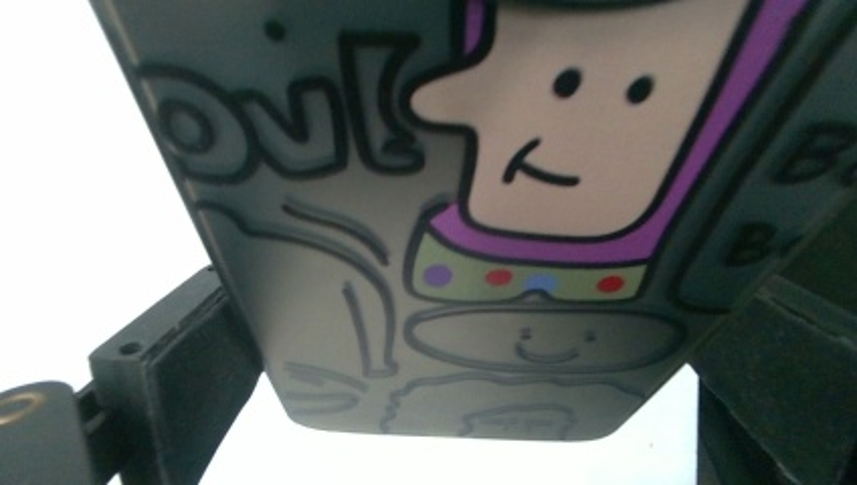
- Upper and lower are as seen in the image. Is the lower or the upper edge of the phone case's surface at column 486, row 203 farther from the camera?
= Lower
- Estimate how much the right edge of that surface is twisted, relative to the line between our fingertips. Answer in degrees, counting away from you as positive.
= -2
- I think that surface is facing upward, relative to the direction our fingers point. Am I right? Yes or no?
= No
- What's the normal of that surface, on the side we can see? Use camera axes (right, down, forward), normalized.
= [-0.04, 0.69, -0.72]
